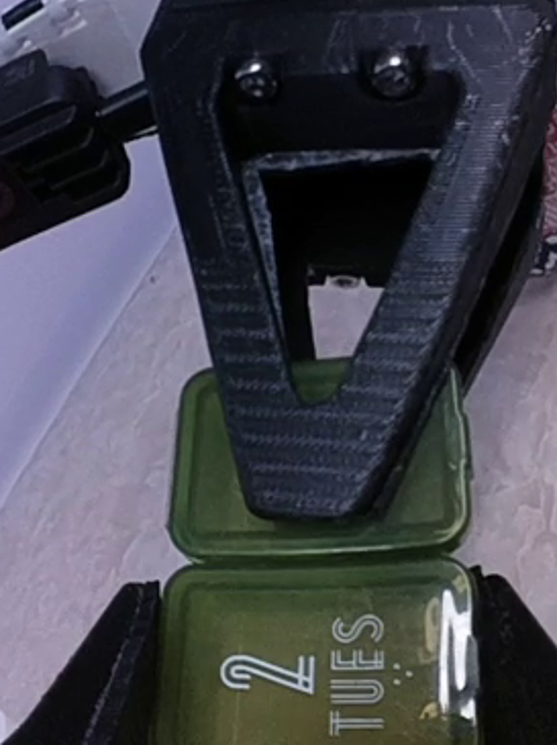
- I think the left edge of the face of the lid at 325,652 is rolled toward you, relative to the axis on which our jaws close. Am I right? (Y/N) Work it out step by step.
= Normal (right, down, forward): (-0.24, -0.41, -0.88)
Line between the fingertips: (1.00, -0.02, -0.04)
Result: N
